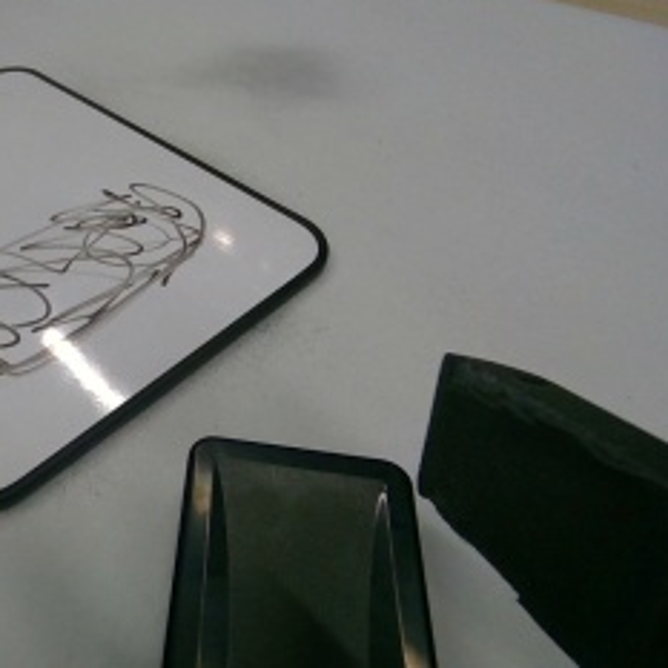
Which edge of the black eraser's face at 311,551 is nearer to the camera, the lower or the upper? lower
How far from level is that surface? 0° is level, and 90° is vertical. 4°
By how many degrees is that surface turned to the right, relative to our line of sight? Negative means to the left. 14
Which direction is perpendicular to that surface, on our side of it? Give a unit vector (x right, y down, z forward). x=0.24, y=-0.60, z=-0.76
